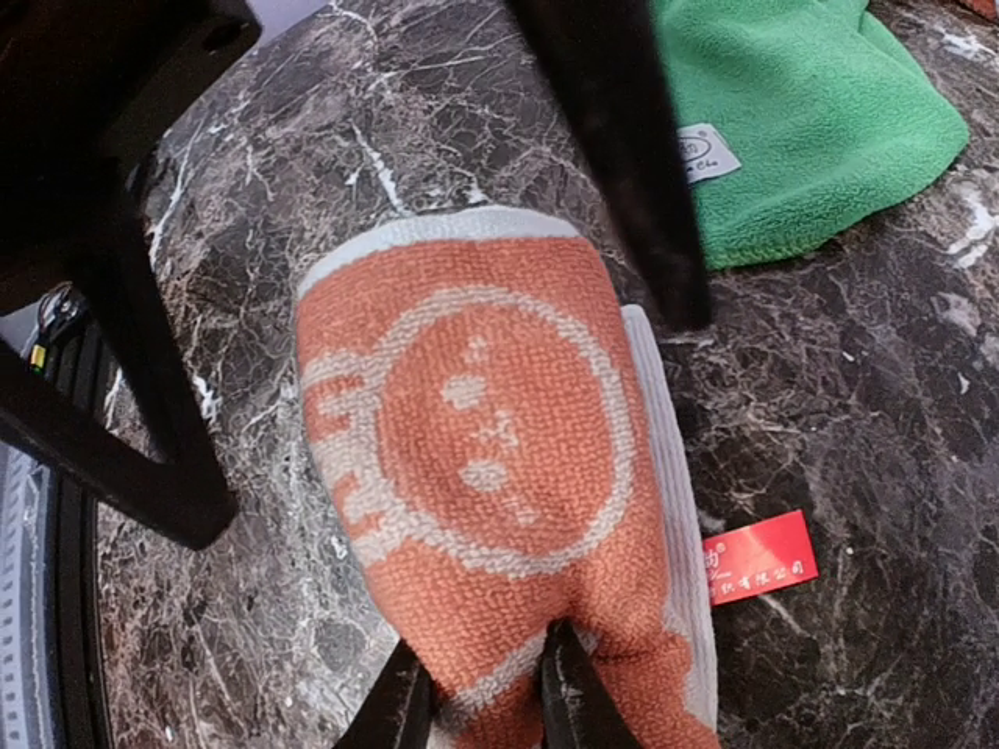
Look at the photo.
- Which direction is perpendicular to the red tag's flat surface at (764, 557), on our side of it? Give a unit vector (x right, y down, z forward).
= [-0.27, -0.34, -0.90]
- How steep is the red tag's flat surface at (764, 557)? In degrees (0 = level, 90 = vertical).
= 7°
